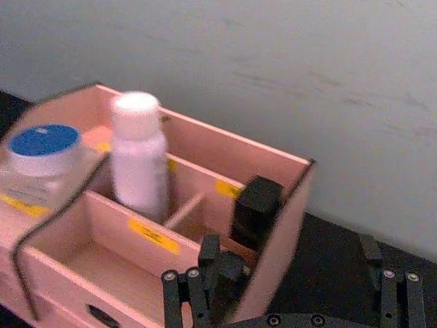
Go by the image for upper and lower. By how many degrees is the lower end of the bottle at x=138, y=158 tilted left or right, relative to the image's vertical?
right by 8°
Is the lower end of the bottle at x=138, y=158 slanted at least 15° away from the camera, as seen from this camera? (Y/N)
Y
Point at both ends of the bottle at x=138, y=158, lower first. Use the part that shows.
x=148, y=225 and x=129, y=92
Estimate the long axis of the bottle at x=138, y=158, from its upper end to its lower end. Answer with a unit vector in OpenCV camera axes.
(0.02, 0.85, 0.53)
